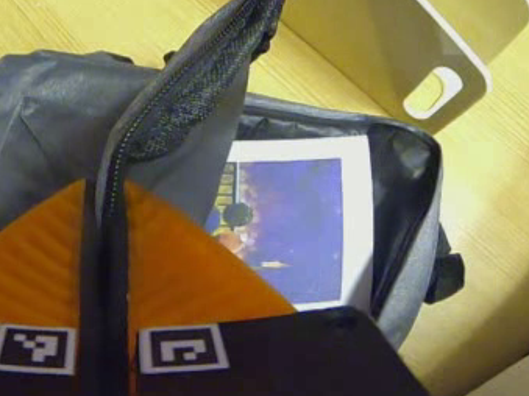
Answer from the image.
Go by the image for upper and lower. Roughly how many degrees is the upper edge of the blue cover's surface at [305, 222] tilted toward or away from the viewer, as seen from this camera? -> 3 deg away from the viewer
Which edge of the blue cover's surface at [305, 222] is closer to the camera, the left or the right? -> the left edge
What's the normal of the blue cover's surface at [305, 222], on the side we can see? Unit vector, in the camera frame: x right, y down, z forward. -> (0.19, -0.10, -0.98)
